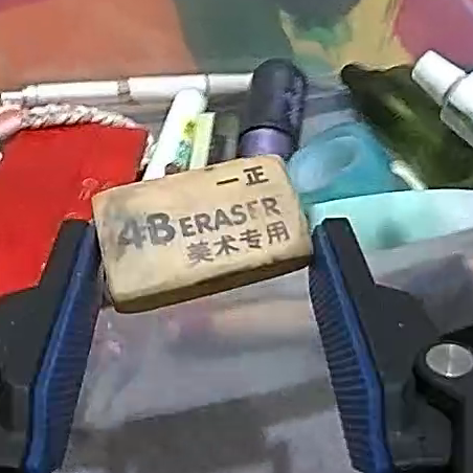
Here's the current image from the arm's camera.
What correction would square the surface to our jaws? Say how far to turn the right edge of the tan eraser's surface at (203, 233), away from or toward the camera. Turn it 1° toward the camera
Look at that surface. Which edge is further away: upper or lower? The upper edge
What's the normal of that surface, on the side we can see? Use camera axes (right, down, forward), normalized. x=0.08, y=-0.35, z=-0.94
